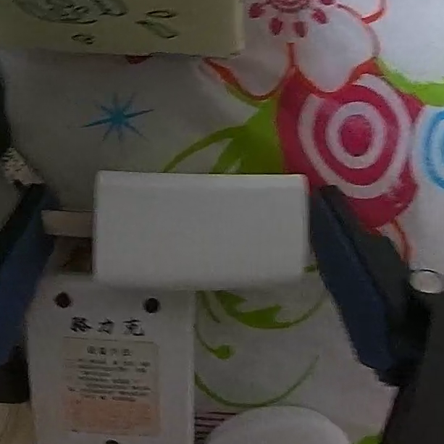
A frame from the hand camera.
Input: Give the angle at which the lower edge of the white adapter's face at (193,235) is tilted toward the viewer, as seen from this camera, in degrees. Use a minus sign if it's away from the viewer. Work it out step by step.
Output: Normal (right, down, forward): [0.08, 0.07, -0.99]
Result: -5
